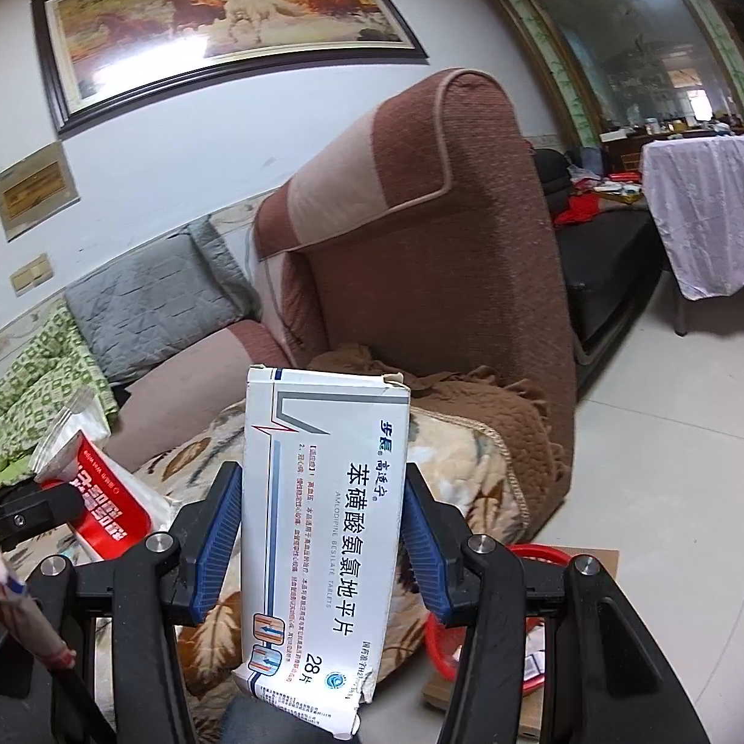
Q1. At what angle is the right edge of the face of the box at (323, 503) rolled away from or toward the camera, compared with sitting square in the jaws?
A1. Toward the camera by 13°.

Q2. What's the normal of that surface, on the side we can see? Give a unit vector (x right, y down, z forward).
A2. (-0.07, -0.17, -0.98)

